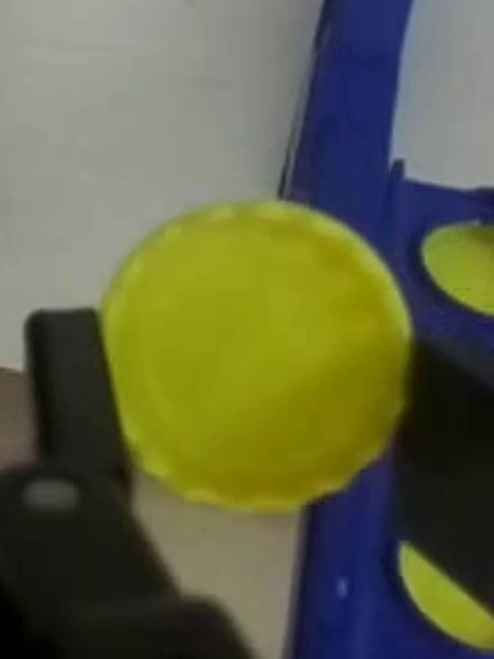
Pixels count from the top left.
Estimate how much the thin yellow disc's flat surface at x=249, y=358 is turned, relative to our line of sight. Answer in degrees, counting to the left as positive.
-5
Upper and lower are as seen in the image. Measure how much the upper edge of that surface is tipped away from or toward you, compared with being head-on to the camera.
Toward me by 6 degrees
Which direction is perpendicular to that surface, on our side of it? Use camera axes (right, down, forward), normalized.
x=0.09, y=0.09, z=-0.99
